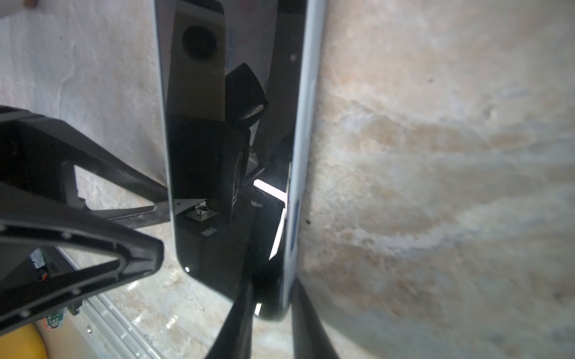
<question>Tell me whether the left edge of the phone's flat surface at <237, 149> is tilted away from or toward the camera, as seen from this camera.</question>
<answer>away</answer>
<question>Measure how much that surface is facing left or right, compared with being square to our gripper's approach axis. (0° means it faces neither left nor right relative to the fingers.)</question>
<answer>26° left</answer>
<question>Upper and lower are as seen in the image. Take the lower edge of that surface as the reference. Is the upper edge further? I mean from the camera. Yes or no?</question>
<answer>no</answer>
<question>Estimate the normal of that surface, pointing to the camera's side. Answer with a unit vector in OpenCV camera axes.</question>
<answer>(-0.35, 0.24, -0.90)</answer>
